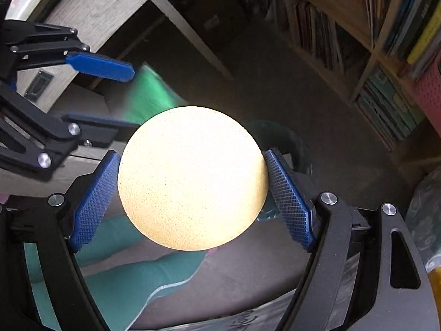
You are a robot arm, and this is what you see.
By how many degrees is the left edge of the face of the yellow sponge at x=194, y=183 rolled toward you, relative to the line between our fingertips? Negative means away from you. 0
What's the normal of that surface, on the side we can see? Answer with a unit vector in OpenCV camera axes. x=0.12, y=-0.20, z=-0.97
